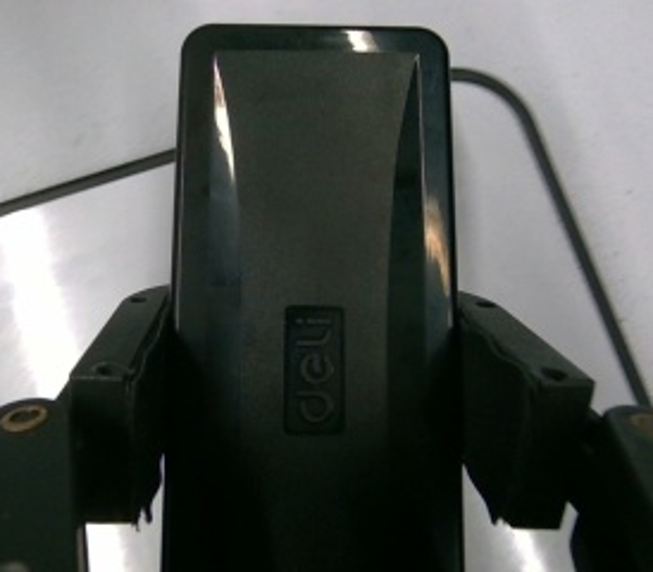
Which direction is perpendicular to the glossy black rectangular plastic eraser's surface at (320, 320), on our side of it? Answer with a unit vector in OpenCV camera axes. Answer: (0.10, -0.11, -0.99)
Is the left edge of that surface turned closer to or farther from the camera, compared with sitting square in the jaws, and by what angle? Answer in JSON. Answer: {"direction": "farther", "degrees": 3}
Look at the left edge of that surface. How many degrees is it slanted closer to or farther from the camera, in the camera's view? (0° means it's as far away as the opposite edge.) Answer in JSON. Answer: {"direction": "closer", "degrees": 5}
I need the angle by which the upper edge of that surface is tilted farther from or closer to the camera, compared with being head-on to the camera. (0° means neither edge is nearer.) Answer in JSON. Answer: {"direction": "farther", "degrees": 3}
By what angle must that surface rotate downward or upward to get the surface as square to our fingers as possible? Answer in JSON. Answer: {"turn": "down", "degrees": 25}
